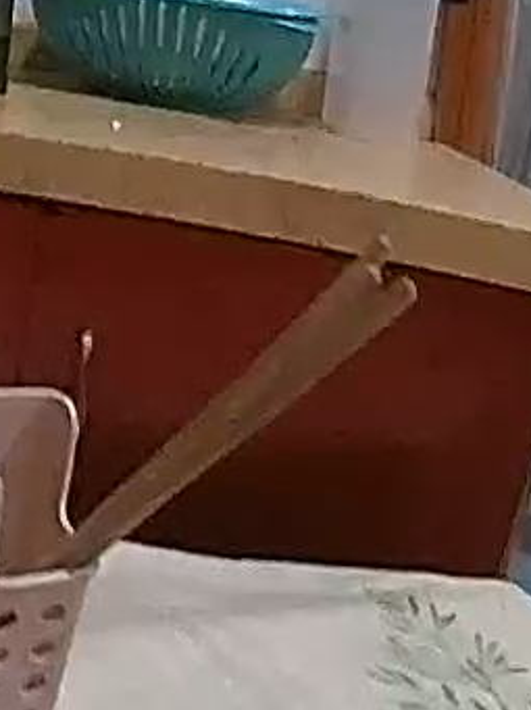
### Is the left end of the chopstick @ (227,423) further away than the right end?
Yep

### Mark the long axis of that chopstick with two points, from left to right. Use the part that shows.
(46,574) and (400,267)

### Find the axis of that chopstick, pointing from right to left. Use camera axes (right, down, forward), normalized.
(-0.74, 0.63, 0.24)

